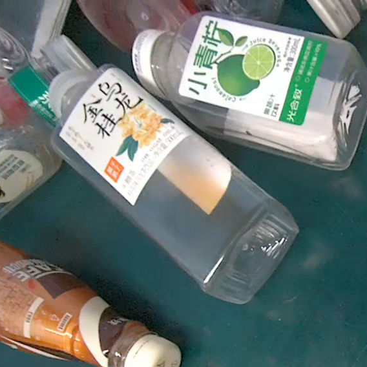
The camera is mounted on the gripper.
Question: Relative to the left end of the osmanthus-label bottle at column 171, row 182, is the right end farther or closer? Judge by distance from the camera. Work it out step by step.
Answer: Ends: right column 270, row 276; left column 36, row 53
Axis, left to right (right, down, forward): [0.54, 0.50, -0.68]
Result: closer

